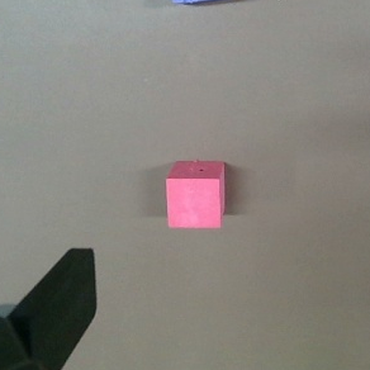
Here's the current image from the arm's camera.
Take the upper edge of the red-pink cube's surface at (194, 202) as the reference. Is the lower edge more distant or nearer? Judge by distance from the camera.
More distant.
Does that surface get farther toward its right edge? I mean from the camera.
No.
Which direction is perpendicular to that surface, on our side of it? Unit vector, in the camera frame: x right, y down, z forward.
(-0.16, 0.34, -0.93)
